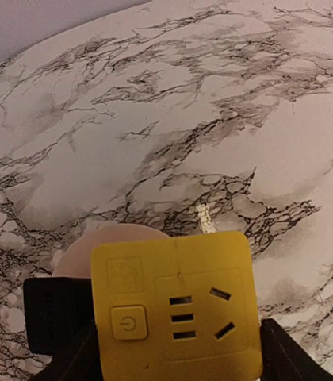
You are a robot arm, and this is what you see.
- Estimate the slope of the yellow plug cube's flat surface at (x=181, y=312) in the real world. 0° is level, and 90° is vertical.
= 6°
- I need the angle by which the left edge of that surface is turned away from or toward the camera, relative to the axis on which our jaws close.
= toward by 1°
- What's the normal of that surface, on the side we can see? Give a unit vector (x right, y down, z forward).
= (-0.04, -0.38, -0.92)
